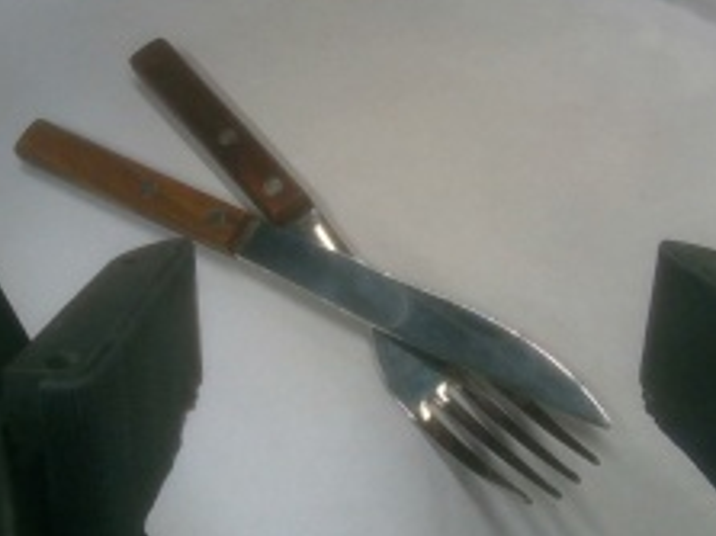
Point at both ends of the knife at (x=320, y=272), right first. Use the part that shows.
(x=611, y=407) and (x=22, y=133)
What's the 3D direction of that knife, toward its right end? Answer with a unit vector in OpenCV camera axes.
x=0.85, y=0.38, z=-0.37
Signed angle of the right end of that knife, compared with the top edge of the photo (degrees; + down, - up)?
25
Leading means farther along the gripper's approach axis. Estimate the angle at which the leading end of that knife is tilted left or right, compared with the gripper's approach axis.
Left by 60°
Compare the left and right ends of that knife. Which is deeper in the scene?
Left
